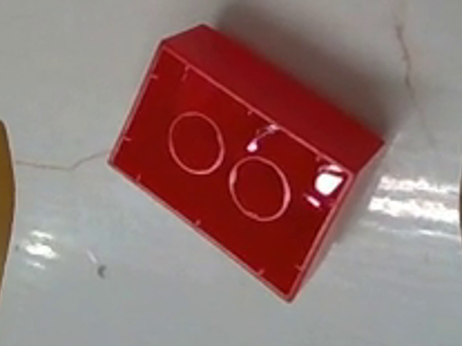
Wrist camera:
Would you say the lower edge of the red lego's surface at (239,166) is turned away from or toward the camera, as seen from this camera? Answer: away
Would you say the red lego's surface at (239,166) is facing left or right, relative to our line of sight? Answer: left
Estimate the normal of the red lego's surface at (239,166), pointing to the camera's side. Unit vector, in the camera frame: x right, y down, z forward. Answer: [-0.45, 0.30, -0.84]
